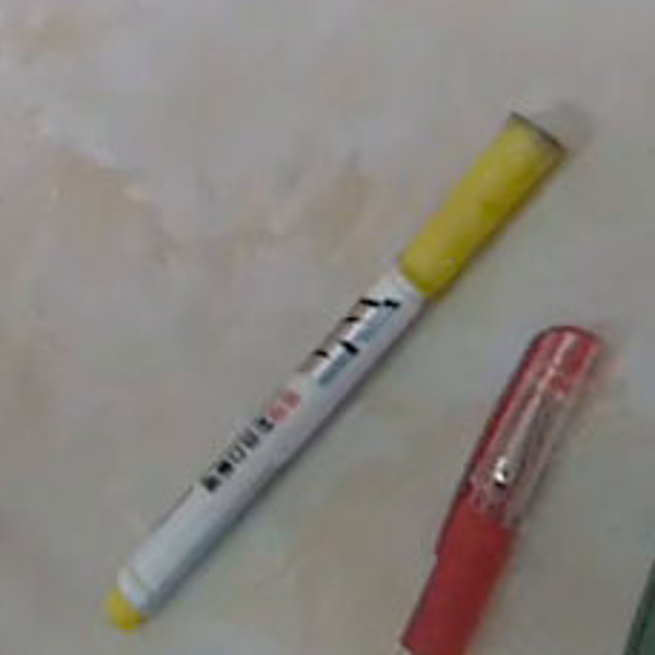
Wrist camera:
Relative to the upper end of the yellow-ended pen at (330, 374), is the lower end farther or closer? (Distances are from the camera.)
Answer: Farther
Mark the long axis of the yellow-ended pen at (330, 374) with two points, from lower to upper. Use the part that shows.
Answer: (110, 618) and (549, 130)
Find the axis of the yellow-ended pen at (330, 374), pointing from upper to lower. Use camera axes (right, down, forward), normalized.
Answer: [-0.66, 0.69, 0.28]
